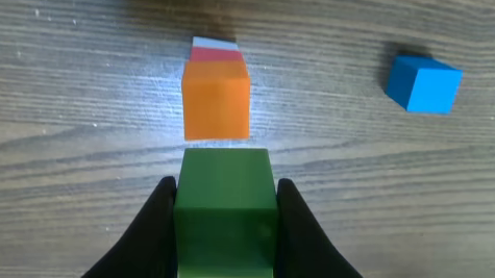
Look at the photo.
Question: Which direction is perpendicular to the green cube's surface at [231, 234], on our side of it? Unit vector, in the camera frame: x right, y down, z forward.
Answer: x=0.07, y=0.36, z=-0.93

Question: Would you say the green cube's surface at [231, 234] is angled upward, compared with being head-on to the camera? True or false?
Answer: False

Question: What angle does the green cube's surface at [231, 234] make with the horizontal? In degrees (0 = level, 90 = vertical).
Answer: 7°

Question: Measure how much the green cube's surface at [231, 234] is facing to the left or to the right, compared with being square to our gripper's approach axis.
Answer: Right by 1°

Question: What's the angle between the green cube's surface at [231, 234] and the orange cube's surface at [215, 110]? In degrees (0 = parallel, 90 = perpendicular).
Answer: 2°

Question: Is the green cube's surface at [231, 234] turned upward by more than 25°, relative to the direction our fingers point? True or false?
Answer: False

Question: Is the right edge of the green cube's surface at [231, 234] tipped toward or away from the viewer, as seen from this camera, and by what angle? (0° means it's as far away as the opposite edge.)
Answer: Away by 2°

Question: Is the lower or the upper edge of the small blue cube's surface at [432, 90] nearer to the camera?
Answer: Upper

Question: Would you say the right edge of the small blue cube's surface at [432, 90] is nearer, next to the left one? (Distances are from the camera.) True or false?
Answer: False

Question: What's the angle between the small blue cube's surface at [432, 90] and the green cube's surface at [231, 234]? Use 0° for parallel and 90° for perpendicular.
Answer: 6°

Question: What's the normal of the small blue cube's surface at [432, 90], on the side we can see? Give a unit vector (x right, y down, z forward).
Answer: x=0.10, y=0.45, z=-0.89

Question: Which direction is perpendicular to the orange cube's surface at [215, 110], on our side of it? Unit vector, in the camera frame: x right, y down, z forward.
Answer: x=0.08, y=0.40, z=-0.91

